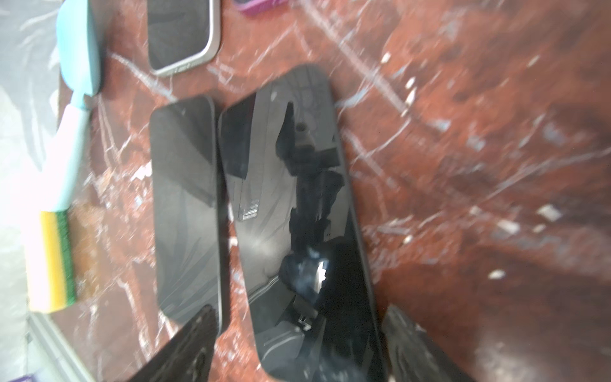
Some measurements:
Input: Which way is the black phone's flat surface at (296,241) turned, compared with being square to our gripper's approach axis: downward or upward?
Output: Upward
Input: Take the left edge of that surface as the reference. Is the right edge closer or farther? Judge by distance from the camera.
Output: Closer
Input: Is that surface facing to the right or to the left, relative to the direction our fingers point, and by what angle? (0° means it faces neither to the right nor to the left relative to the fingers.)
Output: To the left by 31 degrees
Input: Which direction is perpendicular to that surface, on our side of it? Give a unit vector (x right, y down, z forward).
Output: (-0.43, 0.01, -0.90)
